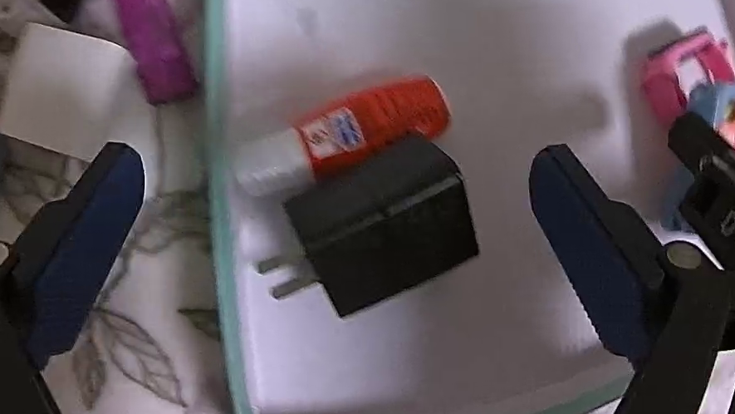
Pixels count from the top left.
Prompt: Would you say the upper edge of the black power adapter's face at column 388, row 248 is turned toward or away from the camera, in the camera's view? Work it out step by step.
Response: Normal (right, down, forward): [0.32, 0.45, -0.83]
Result: toward the camera

